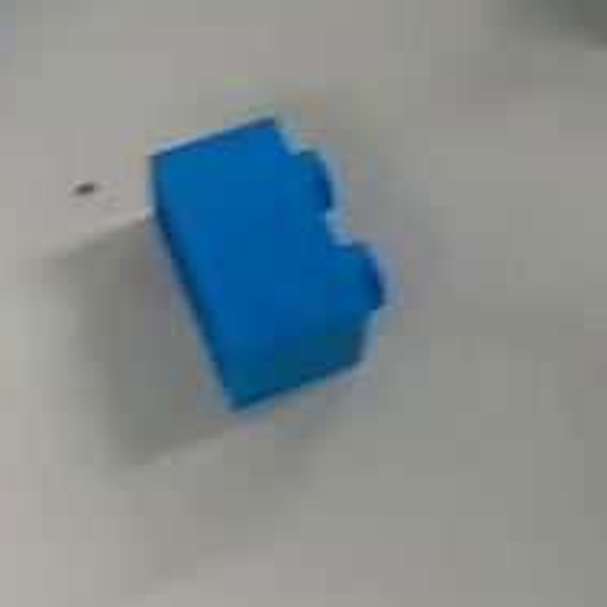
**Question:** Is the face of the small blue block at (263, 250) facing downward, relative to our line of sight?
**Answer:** No.

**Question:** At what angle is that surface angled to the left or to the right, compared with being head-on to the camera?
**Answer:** To the right by 1 degree.

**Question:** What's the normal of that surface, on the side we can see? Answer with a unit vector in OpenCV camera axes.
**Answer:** x=0.05, y=-0.42, z=-0.91

